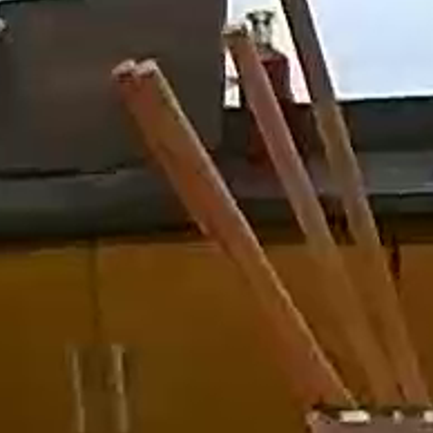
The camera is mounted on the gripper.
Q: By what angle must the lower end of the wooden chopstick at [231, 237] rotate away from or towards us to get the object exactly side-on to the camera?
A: Turn it 20° towards us.
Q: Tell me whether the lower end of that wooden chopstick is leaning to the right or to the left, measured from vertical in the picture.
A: Right.
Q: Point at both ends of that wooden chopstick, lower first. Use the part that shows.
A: [342, 413] and [125, 61]
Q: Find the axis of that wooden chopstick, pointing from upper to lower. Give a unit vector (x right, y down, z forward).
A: [0.51, 0.80, 0.31]
